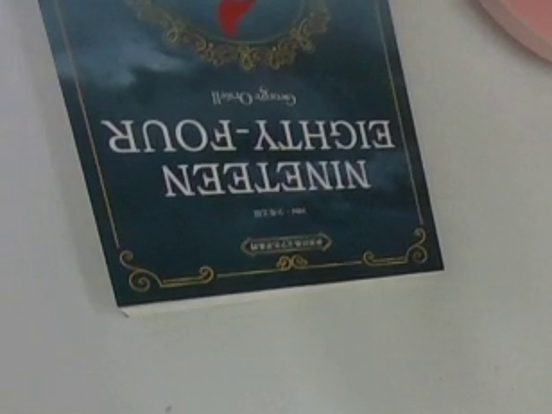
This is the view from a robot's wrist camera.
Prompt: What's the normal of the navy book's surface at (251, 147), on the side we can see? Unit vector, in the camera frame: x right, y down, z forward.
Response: (0.14, -0.29, -0.95)

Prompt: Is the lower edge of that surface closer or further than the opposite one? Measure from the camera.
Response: closer

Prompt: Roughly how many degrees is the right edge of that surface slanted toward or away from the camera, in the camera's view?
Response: away from the camera by 7 degrees

